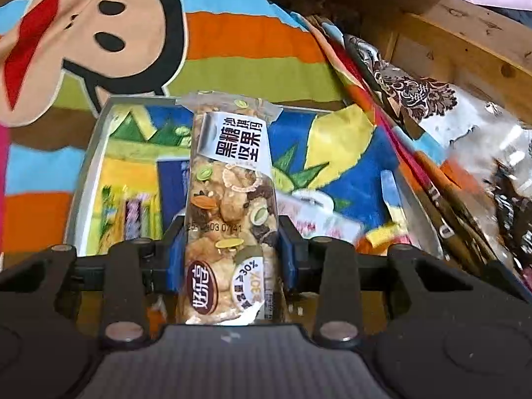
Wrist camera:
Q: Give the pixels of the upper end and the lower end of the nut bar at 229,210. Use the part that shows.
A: 228,94 and 231,325
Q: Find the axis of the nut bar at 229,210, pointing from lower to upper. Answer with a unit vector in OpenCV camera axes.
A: (-0.07, -0.82, 0.57)
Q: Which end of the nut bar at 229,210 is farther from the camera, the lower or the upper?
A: The upper end
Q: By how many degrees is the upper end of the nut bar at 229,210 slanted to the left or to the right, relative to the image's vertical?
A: 1 degree to the left
